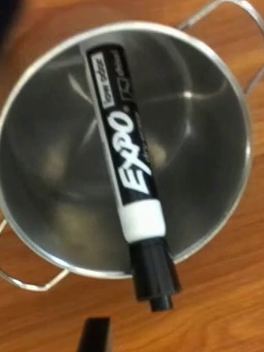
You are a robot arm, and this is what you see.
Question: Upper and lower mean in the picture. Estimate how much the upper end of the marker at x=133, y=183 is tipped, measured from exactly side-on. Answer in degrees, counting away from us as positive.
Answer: 16

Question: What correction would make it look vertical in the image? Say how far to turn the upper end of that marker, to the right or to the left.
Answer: Turn it 13 deg right.

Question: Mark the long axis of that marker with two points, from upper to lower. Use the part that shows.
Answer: x=100, y=44 and x=163, y=310

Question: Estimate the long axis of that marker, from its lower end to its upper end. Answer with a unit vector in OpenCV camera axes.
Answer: x=-0.22, y=-0.94, z=0.27

